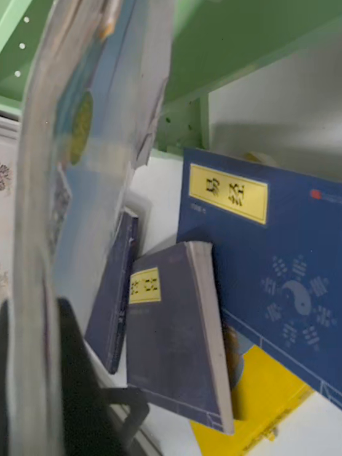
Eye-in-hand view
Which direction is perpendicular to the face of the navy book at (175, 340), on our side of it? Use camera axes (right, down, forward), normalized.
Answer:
x=-0.89, y=0.00, z=-0.46
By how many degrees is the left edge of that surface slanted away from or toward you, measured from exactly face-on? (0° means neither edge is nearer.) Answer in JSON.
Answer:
{"direction": "away", "degrees": 63}
